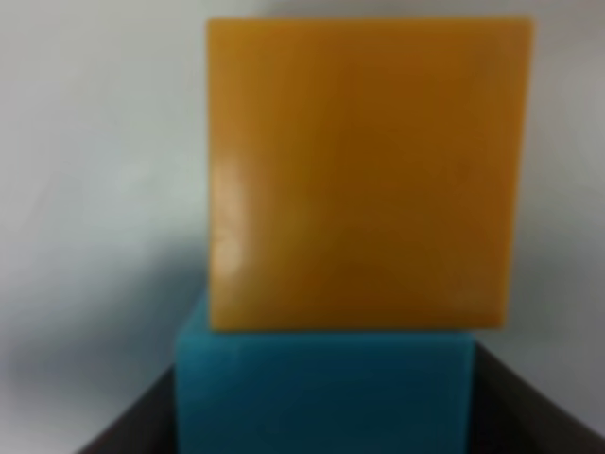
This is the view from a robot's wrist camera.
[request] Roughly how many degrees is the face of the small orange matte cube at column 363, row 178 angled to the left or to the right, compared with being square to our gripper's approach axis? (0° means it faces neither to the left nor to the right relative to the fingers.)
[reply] 0°
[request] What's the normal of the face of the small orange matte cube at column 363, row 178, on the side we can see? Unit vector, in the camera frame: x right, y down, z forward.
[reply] (0.01, 0.18, -0.98)
